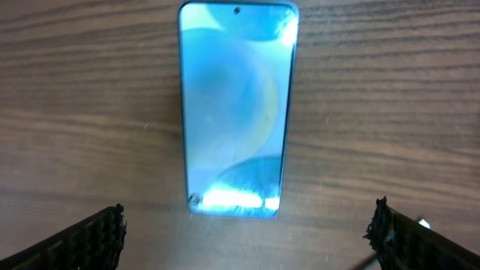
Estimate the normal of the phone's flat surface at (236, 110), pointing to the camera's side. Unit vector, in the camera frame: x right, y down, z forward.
x=-0.06, y=0.34, z=-0.94
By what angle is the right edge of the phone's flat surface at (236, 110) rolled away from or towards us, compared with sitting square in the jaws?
Towards us by 3 degrees
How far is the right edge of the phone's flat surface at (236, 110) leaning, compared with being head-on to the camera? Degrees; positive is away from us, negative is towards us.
-4
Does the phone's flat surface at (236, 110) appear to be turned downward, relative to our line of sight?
Yes
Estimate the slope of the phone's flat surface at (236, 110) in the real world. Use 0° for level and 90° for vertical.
0 degrees
